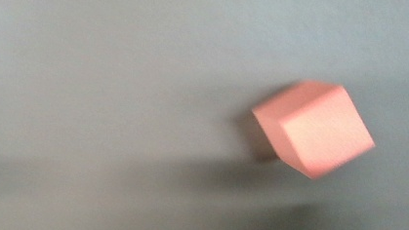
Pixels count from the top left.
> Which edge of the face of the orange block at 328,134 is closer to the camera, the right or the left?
left
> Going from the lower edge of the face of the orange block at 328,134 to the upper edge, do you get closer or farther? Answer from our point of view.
closer
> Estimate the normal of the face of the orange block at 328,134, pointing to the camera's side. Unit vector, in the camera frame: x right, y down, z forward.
x=0.25, y=0.17, z=-0.95
